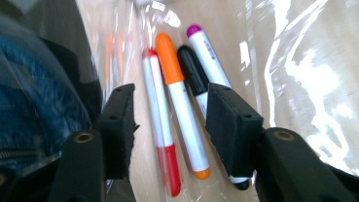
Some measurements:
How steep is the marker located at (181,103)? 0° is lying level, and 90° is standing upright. 3 deg
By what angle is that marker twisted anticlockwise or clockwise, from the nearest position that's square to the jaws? Anticlockwise by 18 deg
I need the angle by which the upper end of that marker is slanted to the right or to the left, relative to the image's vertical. Left by 17 deg
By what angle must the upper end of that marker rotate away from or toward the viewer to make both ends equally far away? Turn it away from the viewer by 7 deg
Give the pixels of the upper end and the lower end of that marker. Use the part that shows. (160,33) and (204,179)
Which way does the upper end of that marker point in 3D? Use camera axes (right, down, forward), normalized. (-0.28, -0.95, -0.10)
